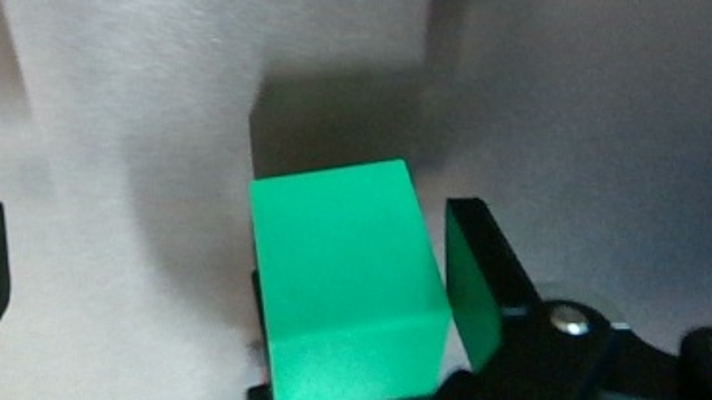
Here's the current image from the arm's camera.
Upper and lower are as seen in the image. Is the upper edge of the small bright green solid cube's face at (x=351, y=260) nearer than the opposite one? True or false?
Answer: False
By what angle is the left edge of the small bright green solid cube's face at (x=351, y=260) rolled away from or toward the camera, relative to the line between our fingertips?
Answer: 2° away from the camera
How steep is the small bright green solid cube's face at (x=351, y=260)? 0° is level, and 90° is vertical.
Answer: 85°
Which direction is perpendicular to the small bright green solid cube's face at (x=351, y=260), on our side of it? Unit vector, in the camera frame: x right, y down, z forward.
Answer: (0.04, -0.58, -0.81)
